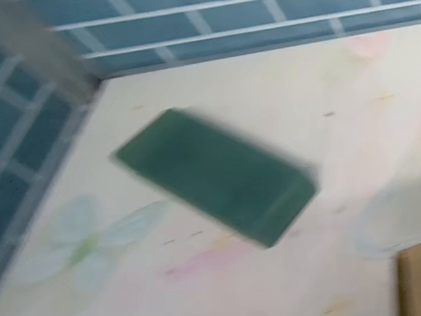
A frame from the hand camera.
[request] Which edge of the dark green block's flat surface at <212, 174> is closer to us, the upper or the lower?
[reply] the lower edge
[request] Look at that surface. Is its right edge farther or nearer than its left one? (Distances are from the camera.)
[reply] nearer
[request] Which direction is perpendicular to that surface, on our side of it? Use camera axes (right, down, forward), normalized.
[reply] (-0.53, -0.56, -0.64)
